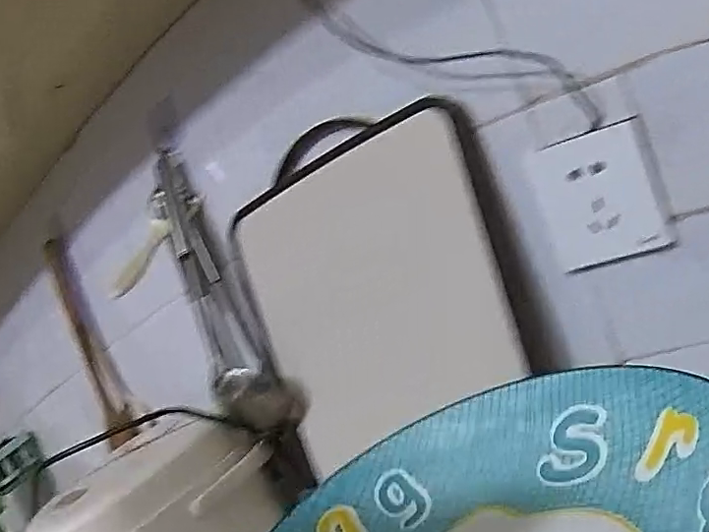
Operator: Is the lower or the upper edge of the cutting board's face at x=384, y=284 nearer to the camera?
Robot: Upper
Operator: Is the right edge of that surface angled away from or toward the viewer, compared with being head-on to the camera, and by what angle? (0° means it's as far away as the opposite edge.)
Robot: 40° toward
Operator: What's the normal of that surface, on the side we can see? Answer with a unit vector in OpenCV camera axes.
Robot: (-0.67, 0.17, -0.73)
